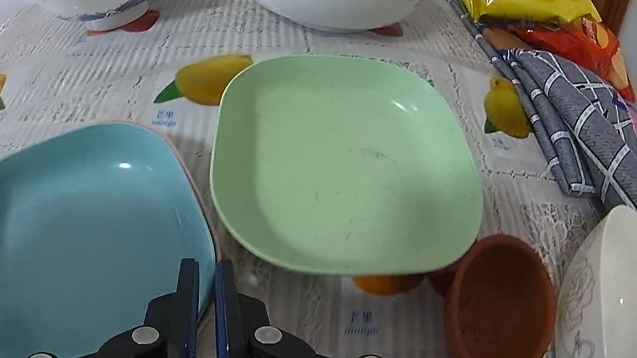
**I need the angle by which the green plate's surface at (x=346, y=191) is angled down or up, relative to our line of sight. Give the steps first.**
Normal (right, down, forward): [0.14, -0.55, -0.82]
Result: 32° up.

